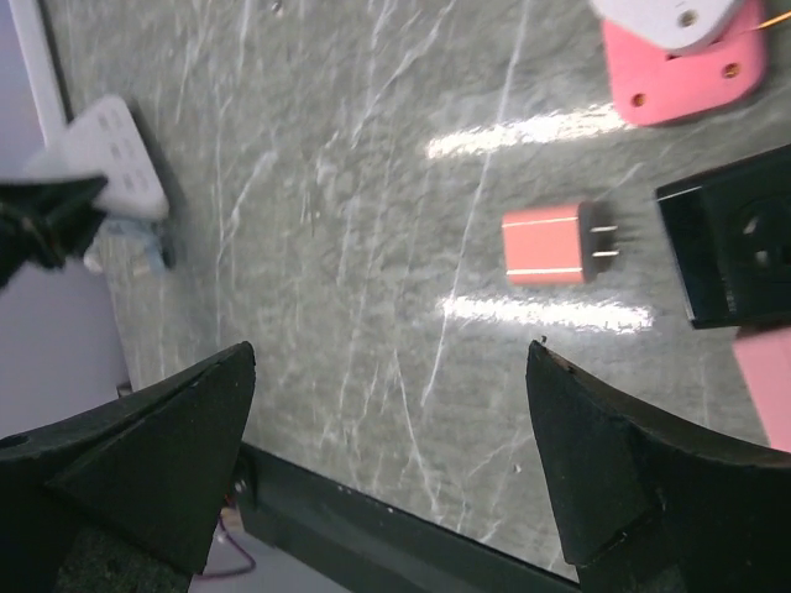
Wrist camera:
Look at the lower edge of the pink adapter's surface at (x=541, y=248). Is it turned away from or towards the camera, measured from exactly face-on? away from the camera
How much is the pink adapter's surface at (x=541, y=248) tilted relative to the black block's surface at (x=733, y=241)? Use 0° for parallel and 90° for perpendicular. 2°
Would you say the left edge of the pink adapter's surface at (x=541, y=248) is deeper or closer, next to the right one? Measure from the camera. deeper
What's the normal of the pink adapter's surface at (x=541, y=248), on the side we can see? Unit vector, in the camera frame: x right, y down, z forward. x=-0.65, y=0.21, z=-0.73
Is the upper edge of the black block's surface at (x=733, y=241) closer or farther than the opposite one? closer
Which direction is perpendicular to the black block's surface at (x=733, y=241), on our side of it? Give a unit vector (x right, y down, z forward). x=-0.67, y=0.24, z=-0.70
